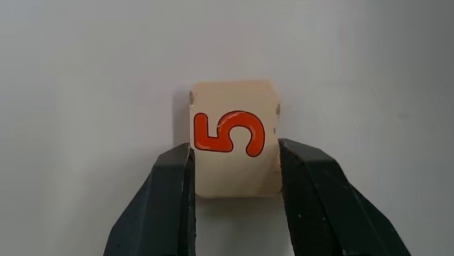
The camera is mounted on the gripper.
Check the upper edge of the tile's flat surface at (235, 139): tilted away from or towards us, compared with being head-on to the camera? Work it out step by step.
Normal (right, down, forward): (0.03, -0.22, -0.97)
Result: away
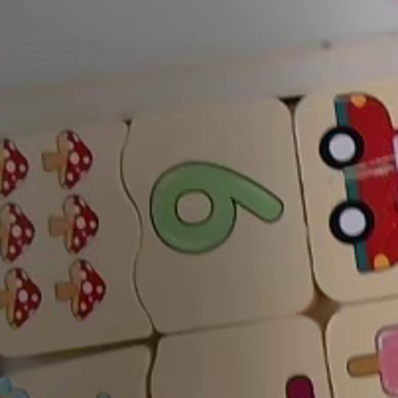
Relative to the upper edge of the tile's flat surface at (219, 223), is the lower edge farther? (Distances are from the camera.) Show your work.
Normal (right, down, forward): (-0.36, -0.26, -0.90)
Result: no
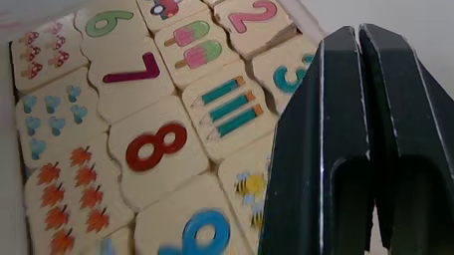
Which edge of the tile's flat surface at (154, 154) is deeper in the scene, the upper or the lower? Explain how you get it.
Normal (right, down, forward): (-0.25, -0.45, -0.86)
Result: upper
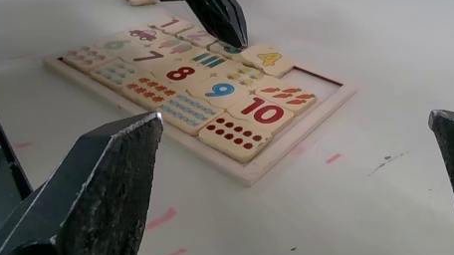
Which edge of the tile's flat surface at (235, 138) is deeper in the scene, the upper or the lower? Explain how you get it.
Normal (right, down, forward): (-0.01, -0.79, -0.61)
Result: upper
